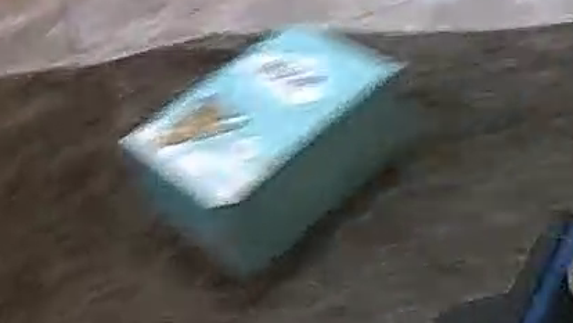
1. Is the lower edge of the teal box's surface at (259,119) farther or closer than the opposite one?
Closer.
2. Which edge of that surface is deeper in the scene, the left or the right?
Left.
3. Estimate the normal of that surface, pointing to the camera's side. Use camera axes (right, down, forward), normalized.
[-0.21, -0.73, -0.65]
